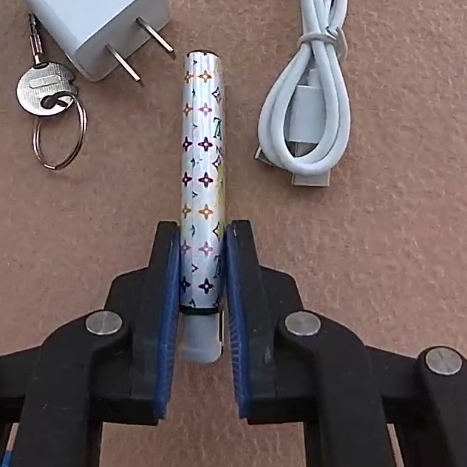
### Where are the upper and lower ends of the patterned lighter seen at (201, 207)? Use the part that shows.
(202, 51) and (199, 362)

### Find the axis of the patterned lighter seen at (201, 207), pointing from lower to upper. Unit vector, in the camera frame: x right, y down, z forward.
[-0.01, -0.99, 0.12]

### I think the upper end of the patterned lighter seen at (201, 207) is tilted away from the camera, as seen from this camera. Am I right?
yes

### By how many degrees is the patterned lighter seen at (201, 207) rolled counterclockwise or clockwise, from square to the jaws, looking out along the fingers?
clockwise by 1°

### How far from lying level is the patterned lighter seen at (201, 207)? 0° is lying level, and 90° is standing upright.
5°

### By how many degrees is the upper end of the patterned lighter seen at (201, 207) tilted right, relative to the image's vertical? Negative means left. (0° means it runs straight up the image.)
1

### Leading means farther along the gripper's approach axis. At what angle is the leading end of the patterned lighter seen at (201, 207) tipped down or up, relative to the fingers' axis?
up by 54°

